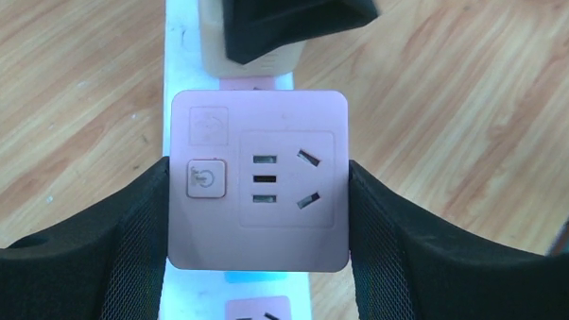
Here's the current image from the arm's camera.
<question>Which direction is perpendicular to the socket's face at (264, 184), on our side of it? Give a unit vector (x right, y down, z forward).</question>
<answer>x=0.05, y=-0.15, z=-0.99</answer>
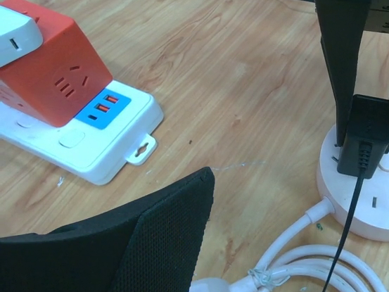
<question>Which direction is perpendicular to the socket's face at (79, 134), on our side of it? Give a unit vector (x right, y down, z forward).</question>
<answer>x=-0.24, y=-0.50, z=-0.83</answer>
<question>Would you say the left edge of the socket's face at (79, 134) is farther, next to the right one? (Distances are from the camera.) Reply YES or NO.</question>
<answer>YES</answer>
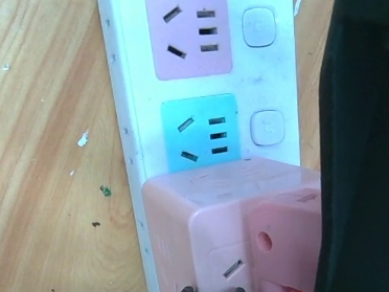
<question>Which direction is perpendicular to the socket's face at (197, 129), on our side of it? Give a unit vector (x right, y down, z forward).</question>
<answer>x=0.32, y=0.06, z=-0.95</answer>
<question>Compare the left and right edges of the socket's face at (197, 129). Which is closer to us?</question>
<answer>Left</answer>
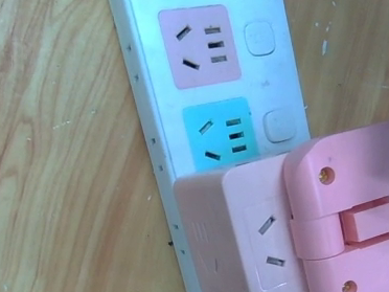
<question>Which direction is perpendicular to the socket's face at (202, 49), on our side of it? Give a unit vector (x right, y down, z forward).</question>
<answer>x=0.31, y=-0.11, z=-0.94</answer>
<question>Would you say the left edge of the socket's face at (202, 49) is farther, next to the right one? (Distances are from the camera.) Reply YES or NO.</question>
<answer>NO</answer>
